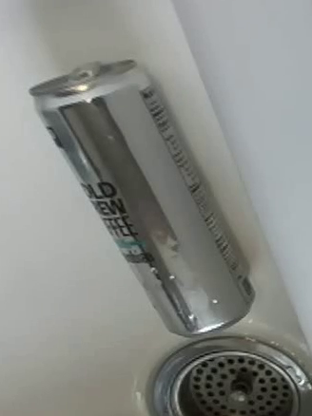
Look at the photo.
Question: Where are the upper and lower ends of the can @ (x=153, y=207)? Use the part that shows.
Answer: (x=78, y=66) and (x=219, y=329)

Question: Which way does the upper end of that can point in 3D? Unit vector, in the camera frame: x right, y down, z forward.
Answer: (-0.38, -0.87, -0.31)

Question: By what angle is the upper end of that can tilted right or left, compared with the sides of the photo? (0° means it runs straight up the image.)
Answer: Left by 28 degrees.

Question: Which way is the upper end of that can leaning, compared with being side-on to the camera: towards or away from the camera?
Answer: Towards the camera.

